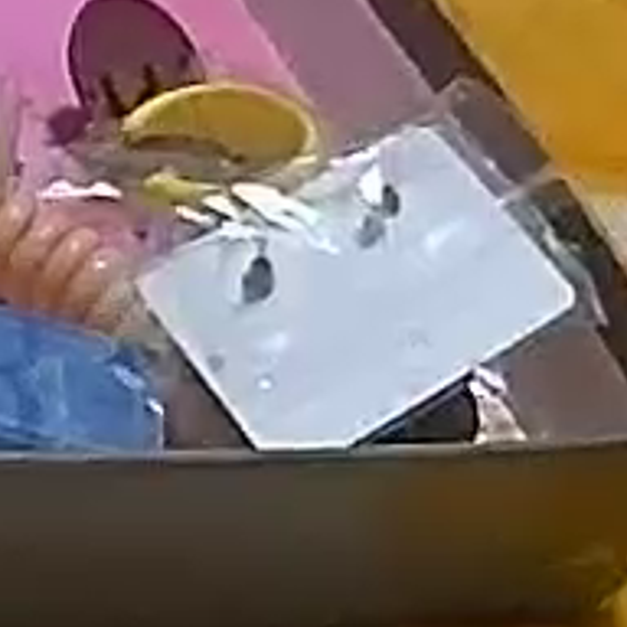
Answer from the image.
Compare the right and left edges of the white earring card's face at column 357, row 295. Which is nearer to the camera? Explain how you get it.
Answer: Normal (right, down, forward): [0.28, -0.54, -0.79]
Result: left
